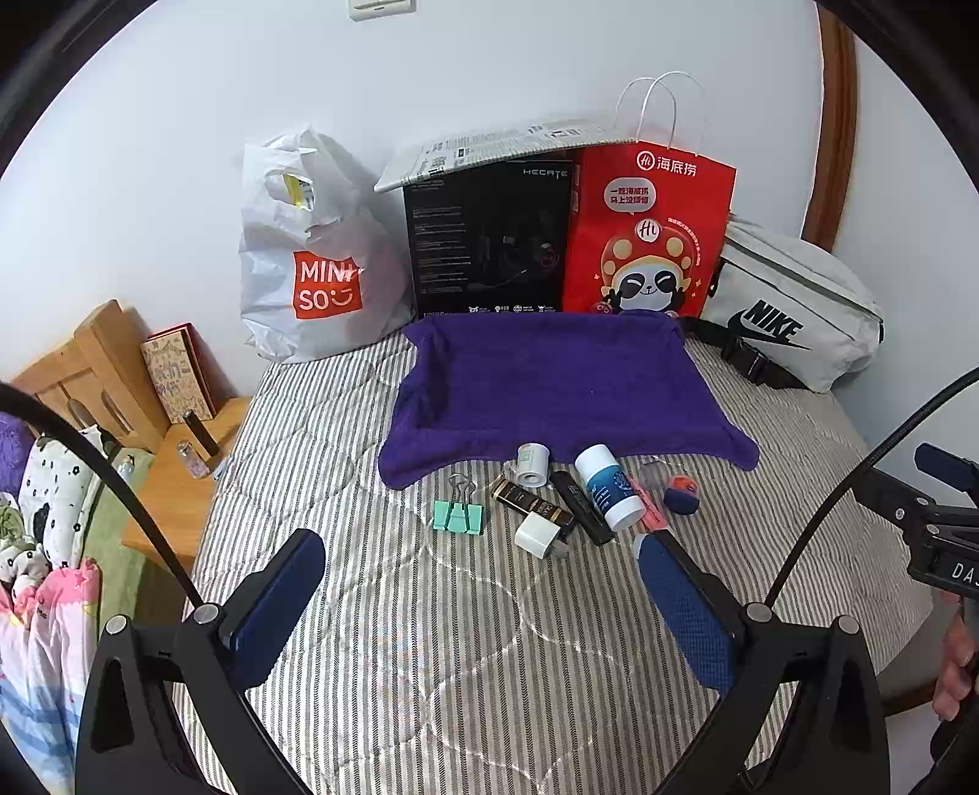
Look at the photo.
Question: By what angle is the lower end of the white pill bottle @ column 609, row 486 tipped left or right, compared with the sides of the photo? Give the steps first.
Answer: Ends: lower column 631, row 524; upper column 586, row 448
Result: 30 degrees right

